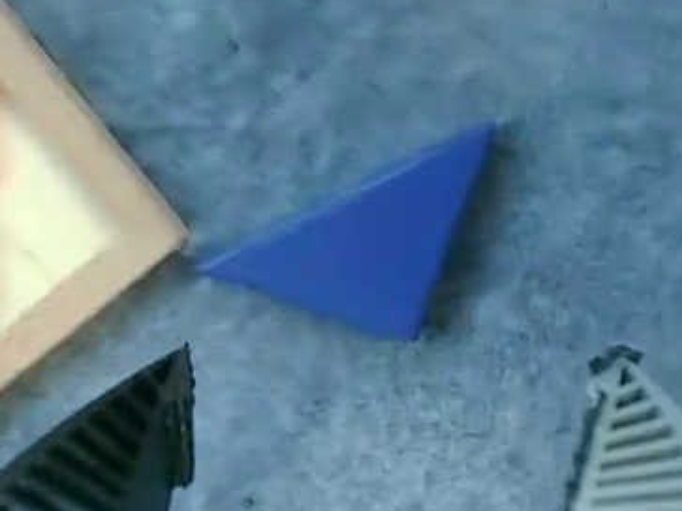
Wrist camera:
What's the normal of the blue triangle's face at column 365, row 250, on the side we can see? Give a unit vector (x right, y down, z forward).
(-0.01, 0.13, -0.99)

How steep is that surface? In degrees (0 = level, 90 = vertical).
1°

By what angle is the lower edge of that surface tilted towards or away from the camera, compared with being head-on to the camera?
7° away

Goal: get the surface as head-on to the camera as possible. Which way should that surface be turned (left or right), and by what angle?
turn it 1° left

